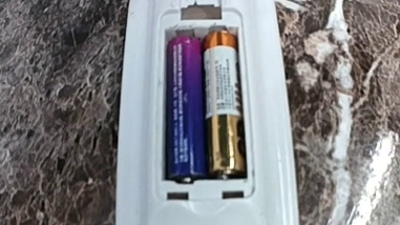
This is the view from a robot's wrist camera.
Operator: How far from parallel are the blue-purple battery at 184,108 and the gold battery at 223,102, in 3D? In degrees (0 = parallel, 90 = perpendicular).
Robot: 1 degree.
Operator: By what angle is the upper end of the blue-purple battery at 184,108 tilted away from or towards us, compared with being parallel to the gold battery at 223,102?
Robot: 0 degrees.
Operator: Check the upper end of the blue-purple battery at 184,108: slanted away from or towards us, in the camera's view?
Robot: Away from us.
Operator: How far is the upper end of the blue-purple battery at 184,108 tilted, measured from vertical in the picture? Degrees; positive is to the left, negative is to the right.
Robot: 0
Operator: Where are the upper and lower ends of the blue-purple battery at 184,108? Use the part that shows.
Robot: 185,35 and 185,182
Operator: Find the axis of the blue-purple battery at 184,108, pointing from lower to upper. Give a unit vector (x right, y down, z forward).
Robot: (-0.02, -0.93, 0.38)
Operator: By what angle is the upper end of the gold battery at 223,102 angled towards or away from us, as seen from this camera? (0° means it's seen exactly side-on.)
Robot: 25 degrees away from us.
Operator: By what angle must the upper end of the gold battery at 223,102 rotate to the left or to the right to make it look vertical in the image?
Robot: Turn it 4 degrees to the right.
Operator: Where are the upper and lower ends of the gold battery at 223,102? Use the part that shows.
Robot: 218,27 and 227,177
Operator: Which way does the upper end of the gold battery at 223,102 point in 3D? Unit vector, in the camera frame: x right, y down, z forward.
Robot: (-0.03, -0.92, 0.38)
